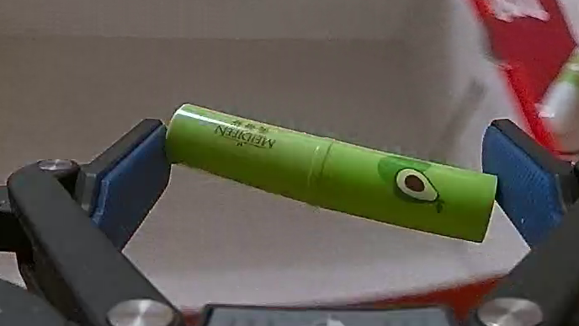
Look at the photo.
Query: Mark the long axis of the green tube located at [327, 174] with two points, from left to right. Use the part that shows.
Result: [164, 128] and [492, 212]
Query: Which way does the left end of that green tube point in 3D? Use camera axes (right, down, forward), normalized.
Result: x=-0.93, y=-0.25, z=0.26
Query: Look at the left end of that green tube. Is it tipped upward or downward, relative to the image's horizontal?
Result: Up
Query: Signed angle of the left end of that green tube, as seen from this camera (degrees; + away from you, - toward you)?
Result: 12
